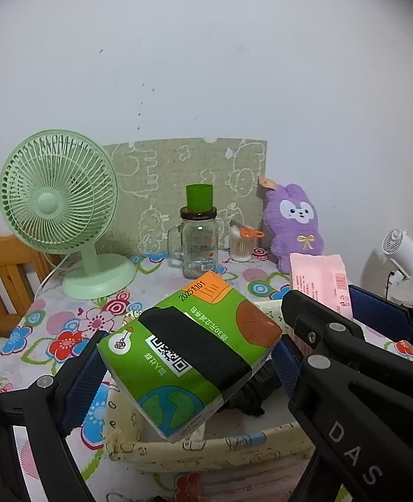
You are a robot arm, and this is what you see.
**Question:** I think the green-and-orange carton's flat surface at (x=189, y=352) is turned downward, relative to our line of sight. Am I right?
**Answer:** no

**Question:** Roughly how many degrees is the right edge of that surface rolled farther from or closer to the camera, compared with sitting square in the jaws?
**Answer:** closer by 1 deg

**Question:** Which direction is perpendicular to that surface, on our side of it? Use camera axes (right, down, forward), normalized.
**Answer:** x=0.03, y=-0.75, z=-0.66

